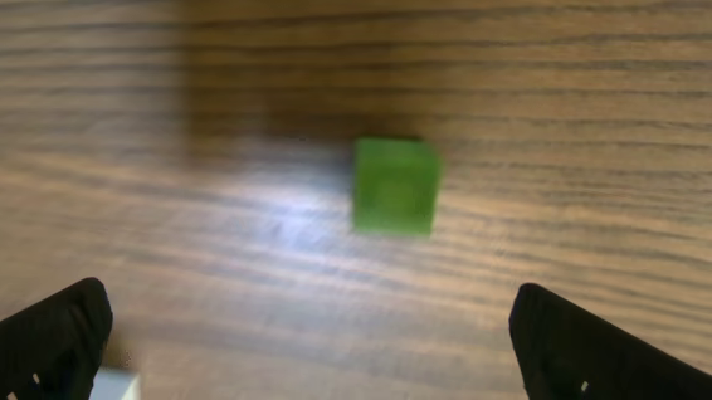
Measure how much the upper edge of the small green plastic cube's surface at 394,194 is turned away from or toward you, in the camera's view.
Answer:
15 degrees toward.
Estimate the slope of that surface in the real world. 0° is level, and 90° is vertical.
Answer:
3 degrees.
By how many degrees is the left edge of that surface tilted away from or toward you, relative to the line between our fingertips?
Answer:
6 degrees away.
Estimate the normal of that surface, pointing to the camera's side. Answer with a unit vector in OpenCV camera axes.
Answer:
[0.00, 0.27, -0.96]
